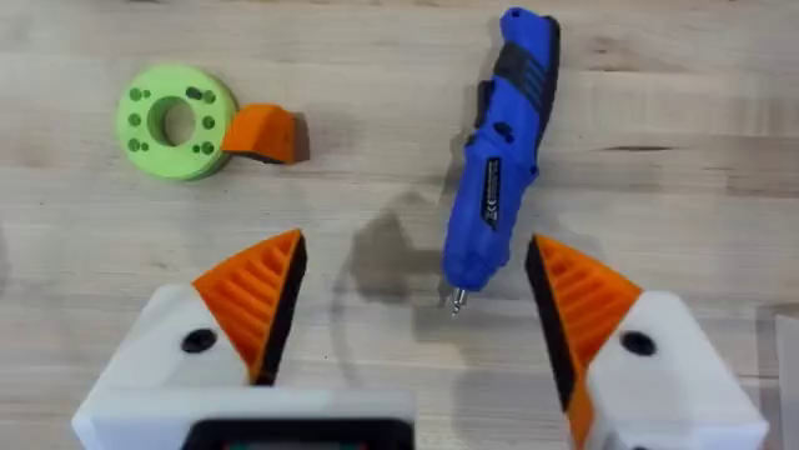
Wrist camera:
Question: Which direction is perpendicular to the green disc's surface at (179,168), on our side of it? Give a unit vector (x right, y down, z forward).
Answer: x=-0.06, y=0.05, z=-1.00

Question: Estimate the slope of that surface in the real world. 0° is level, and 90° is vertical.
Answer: 1°

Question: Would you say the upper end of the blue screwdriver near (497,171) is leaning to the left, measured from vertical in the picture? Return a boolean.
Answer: False

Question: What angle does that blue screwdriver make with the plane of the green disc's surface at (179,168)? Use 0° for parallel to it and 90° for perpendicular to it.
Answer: 3°

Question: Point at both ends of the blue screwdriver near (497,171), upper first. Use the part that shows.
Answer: (543,12) and (456,315)

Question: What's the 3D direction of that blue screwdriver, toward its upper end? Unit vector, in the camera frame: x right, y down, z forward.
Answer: x=0.28, y=-0.96, z=-0.01

